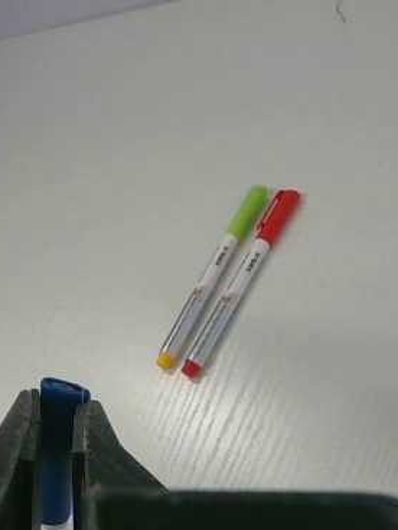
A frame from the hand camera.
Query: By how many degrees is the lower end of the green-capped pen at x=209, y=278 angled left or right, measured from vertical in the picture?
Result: Left by 30 degrees
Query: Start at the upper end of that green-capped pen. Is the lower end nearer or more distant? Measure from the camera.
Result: Nearer
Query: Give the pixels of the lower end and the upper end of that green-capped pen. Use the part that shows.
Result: x=160, y=366 and x=262, y=186
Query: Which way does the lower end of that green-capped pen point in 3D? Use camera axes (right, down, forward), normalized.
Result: [-0.45, 0.80, -0.39]
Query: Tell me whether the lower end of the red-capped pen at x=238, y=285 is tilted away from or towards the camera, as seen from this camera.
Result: Towards
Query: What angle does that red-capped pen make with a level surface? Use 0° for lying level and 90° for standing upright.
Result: 1 degree
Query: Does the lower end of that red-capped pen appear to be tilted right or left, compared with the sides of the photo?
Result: Left
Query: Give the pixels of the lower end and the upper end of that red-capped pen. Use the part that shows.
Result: x=186, y=375 and x=292, y=189
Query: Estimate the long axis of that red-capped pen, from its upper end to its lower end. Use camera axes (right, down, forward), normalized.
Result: [-0.46, 0.80, -0.38]
